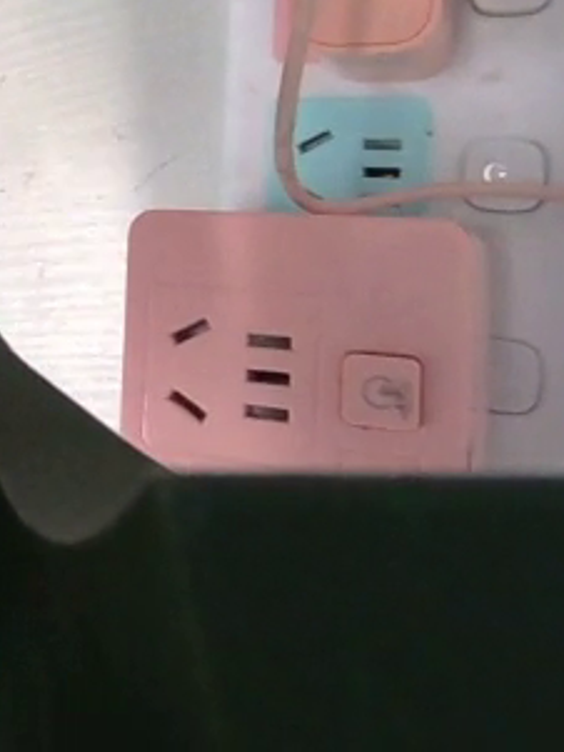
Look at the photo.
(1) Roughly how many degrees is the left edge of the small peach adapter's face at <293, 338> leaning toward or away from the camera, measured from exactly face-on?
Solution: Away by 10 degrees.
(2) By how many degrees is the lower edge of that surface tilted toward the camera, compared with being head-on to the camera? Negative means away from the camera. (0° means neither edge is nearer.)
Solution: -5
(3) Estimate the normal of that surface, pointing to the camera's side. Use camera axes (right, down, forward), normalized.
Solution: x=-0.19, y=0.11, z=-0.98
